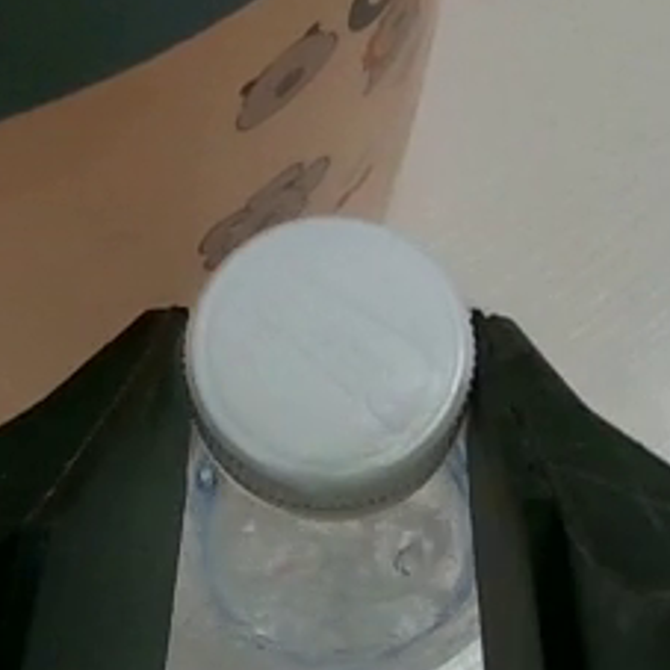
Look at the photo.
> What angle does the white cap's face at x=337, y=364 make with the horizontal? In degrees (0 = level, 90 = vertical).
3 deg.
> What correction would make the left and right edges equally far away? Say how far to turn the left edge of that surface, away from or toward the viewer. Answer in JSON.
{"turn": "toward", "degrees": 2}
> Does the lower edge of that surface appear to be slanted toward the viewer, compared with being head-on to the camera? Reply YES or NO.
YES
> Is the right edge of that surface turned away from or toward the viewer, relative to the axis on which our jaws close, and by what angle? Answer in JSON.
{"direction": "toward", "degrees": 1}
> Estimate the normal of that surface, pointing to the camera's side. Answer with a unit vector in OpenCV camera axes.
x=-0.04, y=-0.35, z=-0.93
